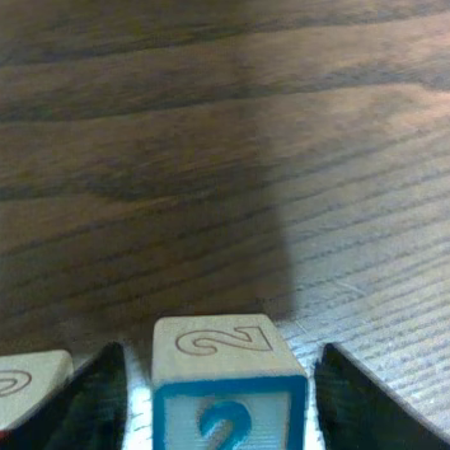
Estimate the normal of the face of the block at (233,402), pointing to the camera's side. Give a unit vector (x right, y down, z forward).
(0.10, 0.13, -0.99)
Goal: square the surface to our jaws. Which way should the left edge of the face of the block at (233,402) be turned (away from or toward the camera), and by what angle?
Turn it 5 deg away from the camera.
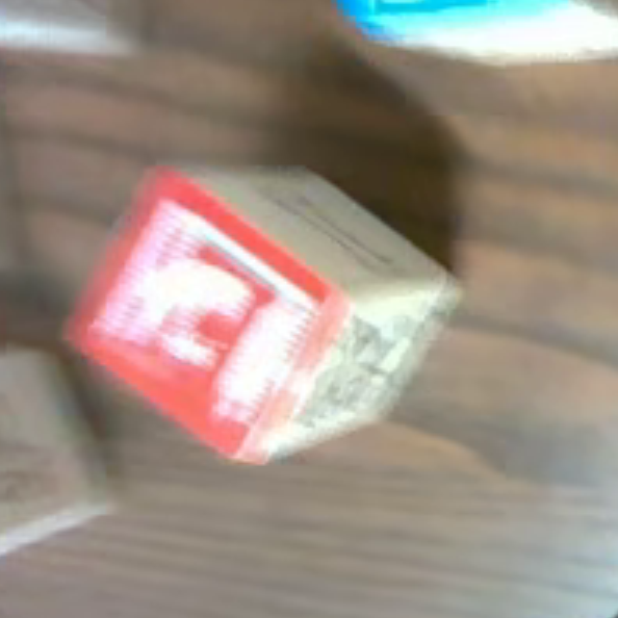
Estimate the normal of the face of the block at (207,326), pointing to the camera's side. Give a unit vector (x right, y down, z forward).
(-0.59, 0.13, -0.79)
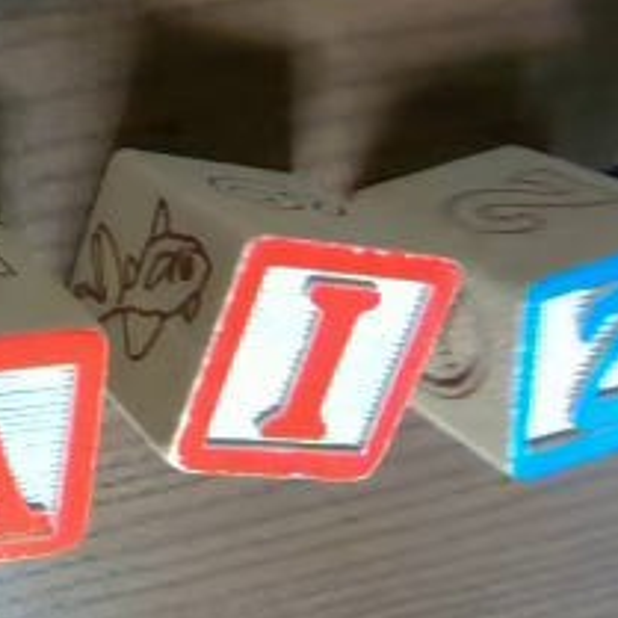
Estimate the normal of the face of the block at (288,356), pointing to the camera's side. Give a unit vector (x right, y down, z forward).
(0.59, 0.41, -0.70)
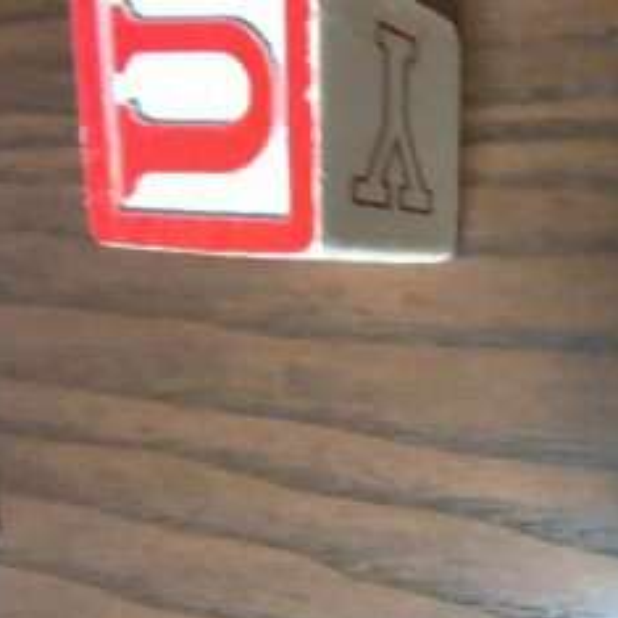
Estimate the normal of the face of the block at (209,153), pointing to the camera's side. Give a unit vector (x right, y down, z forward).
(-0.60, 0.06, -0.80)
